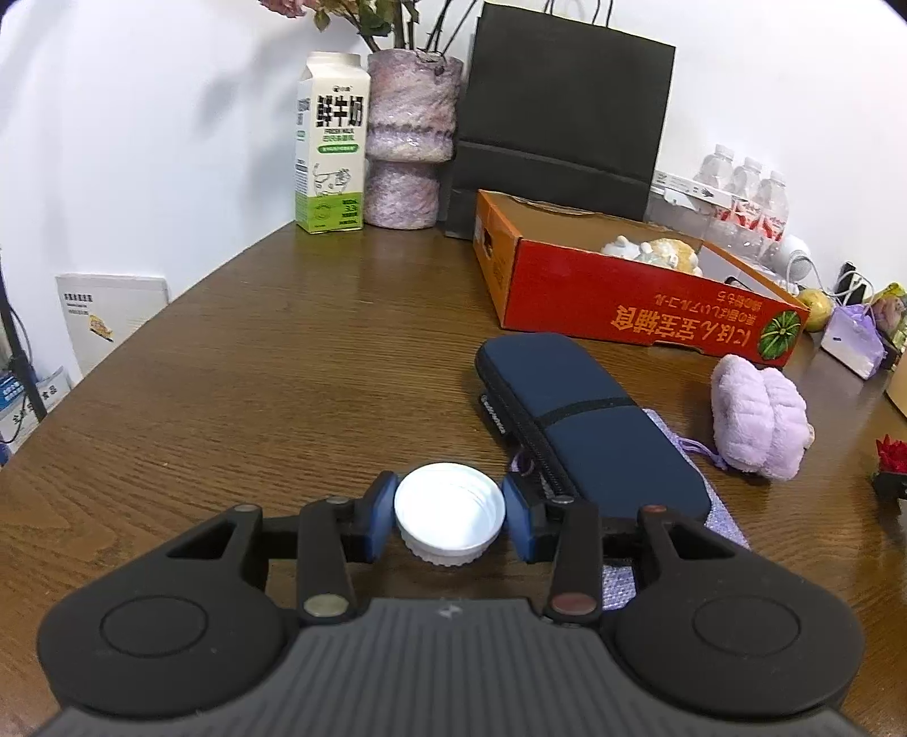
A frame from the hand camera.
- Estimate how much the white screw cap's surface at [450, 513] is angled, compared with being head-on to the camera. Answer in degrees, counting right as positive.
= 10
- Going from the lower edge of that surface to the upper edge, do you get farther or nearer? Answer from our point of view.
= farther
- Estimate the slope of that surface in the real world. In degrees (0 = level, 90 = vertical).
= 4 deg
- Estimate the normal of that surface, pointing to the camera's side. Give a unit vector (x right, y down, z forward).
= (0.15, -0.79, -0.59)
